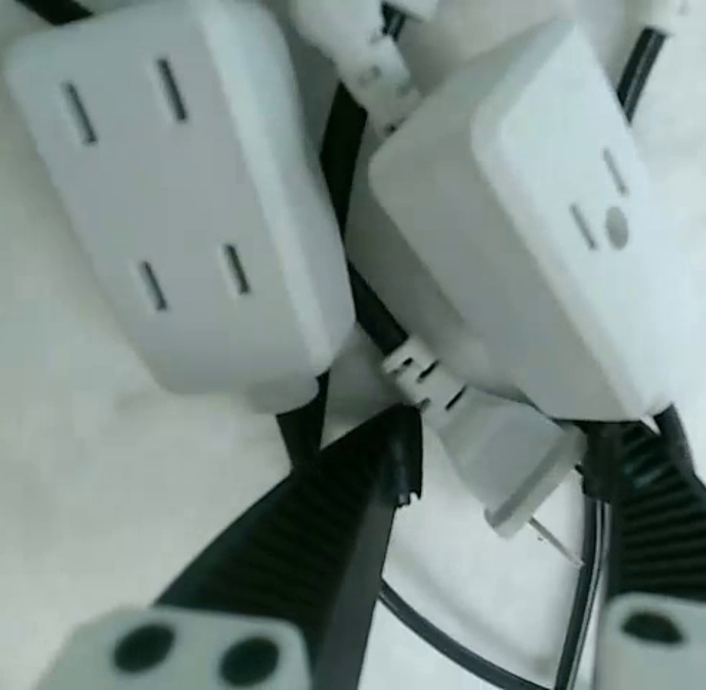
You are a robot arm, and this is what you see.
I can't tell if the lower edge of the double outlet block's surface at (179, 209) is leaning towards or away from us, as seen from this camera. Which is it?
Away.
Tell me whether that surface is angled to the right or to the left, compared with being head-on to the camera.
Left.
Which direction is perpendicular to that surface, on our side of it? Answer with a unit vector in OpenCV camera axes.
[-0.09, 0.39, -0.92]
